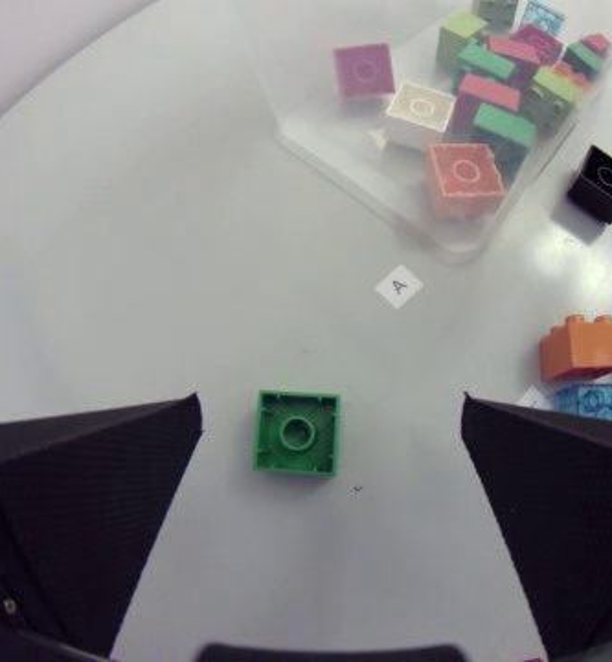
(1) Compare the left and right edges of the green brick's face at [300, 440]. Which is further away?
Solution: Left.
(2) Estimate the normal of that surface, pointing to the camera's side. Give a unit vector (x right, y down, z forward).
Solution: x=-0.14, y=-0.26, z=-0.95
